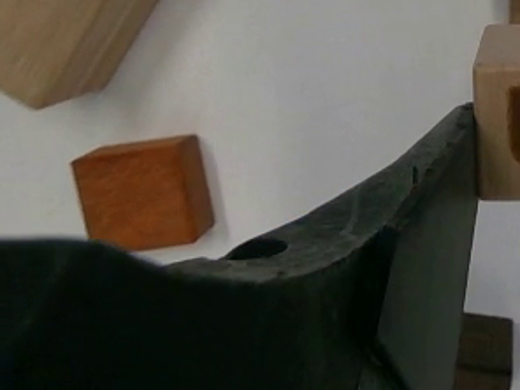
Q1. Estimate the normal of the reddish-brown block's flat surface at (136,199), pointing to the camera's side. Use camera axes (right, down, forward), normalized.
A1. [-0.29, 0.31, -0.90]

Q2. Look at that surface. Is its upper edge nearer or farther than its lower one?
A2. Nearer

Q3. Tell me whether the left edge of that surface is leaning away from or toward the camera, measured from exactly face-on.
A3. Away

